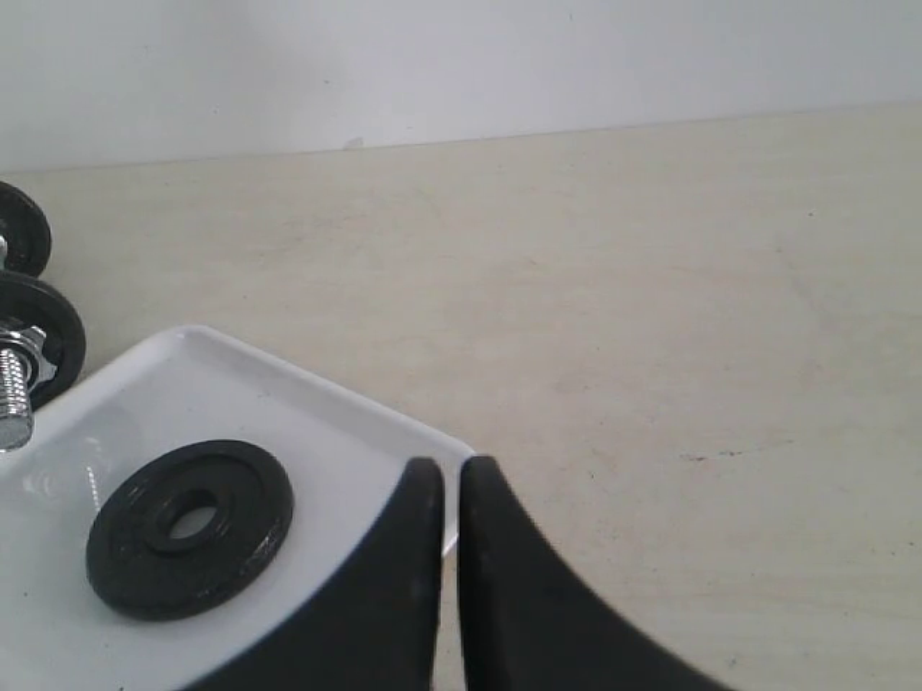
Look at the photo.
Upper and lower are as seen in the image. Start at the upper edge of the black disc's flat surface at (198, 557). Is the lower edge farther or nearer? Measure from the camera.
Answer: nearer
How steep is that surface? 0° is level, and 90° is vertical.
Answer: 2°
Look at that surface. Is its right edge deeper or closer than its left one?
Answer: closer
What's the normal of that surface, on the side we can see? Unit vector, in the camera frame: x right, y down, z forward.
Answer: [-0.10, -0.78, -0.62]
